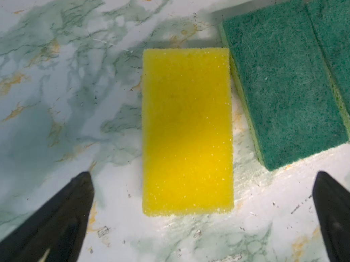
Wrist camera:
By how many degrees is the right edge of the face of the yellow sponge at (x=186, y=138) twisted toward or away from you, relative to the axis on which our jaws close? Away from me by 4 degrees
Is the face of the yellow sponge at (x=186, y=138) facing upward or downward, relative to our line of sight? Downward
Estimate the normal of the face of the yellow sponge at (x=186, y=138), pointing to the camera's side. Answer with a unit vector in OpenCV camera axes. x=-0.03, y=0.20, z=-0.98
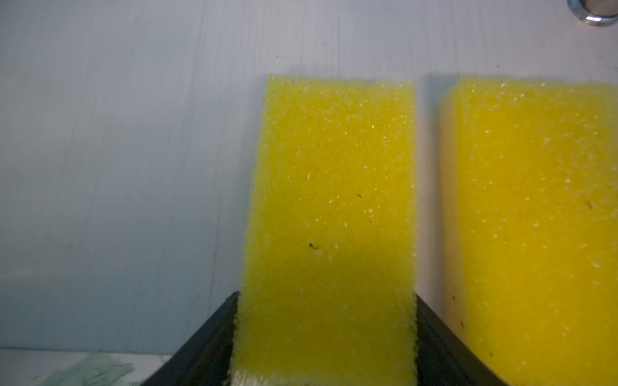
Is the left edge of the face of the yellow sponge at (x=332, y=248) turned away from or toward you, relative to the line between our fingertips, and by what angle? Away from me by 2 degrees
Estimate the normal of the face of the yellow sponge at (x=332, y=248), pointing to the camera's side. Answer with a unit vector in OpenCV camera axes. x=-0.08, y=-0.16, z=-0.98
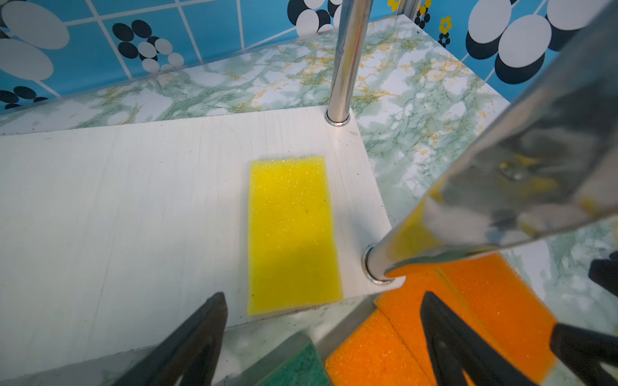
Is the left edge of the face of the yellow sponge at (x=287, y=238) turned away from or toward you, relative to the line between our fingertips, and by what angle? Toward me by 3 degrees
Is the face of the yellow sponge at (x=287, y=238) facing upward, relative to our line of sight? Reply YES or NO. YES
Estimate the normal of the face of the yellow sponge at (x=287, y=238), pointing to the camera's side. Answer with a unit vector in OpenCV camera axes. x=0.01, y=-0.44, z=-0.90
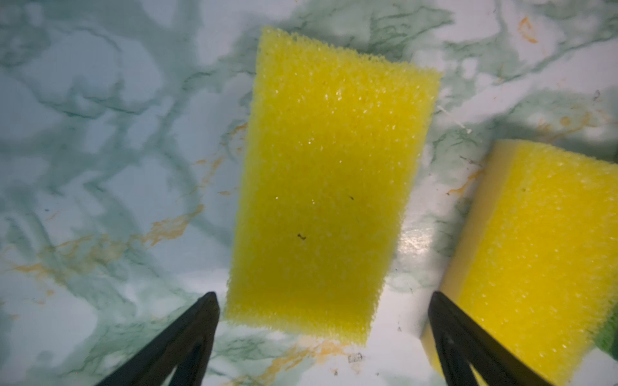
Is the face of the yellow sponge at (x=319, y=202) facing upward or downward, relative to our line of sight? Downward
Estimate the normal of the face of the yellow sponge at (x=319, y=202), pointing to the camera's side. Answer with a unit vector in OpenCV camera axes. x=-0.01, y=0.22, z=-0.98
